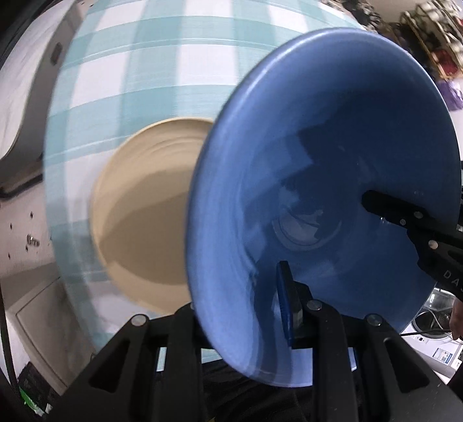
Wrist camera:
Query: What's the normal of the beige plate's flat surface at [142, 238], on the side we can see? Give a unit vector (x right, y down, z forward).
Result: (0.28, 0.12, -0.95)
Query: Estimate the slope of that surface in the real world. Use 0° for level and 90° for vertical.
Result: 5 degrees
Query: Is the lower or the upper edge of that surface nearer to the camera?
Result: upper
